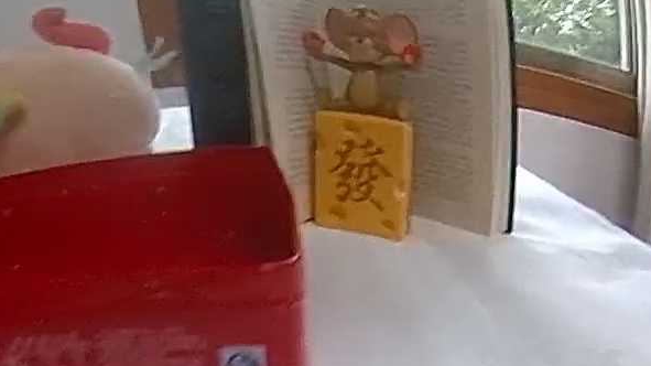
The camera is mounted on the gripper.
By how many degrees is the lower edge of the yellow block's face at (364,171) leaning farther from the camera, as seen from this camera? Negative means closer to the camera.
4
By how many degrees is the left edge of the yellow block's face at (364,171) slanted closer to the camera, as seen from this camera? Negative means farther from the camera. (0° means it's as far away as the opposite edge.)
-12
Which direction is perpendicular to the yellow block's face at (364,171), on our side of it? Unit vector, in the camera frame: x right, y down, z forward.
(-0.26, 0.09, -0.96)
